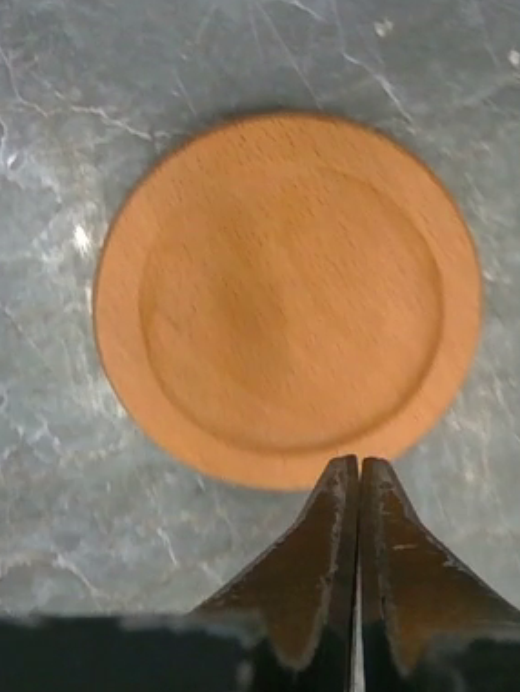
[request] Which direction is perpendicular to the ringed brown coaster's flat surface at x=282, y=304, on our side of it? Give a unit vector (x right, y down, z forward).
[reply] (0.04, 0.34, -0.94)
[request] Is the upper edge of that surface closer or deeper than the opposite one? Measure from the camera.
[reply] closer
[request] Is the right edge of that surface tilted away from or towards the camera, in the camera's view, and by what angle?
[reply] 4 degrees away from the camera
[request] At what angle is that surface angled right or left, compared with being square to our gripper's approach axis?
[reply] 11 degrees right
